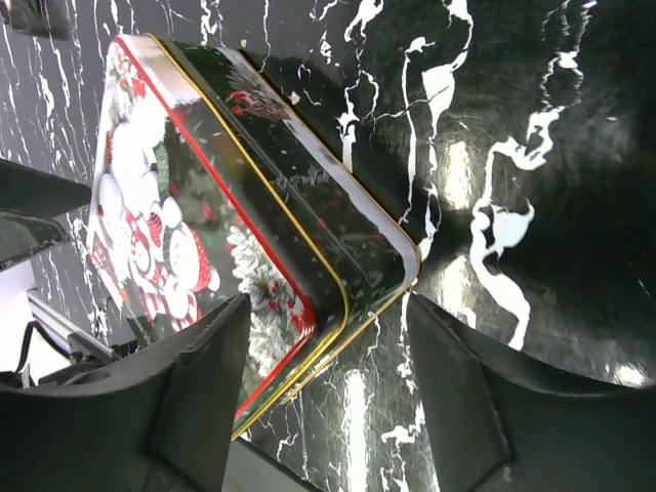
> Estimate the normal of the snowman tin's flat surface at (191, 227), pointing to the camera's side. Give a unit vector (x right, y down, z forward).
x=-0.66, y=0.23, z=-0.71
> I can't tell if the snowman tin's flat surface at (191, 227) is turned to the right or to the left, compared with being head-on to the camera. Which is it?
left
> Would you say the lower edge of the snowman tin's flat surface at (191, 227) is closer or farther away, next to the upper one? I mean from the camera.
farther away
